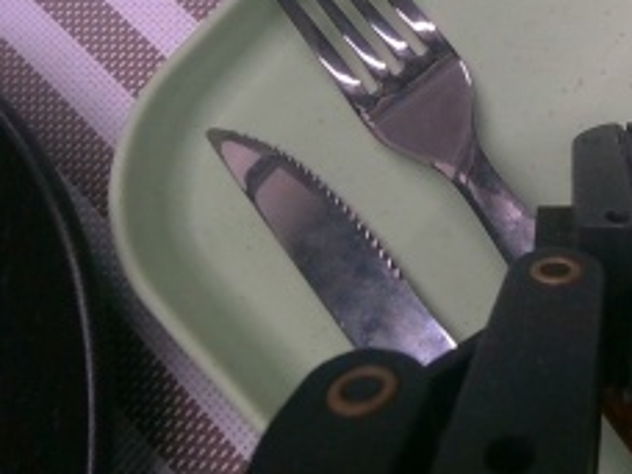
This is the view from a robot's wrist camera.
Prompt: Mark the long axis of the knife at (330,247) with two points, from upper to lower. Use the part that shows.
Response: (222,122) and (434,366)

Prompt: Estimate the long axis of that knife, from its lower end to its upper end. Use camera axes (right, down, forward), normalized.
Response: x=-0.58, y=-0.70, z=0.42

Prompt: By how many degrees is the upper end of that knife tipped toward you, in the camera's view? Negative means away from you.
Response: -25

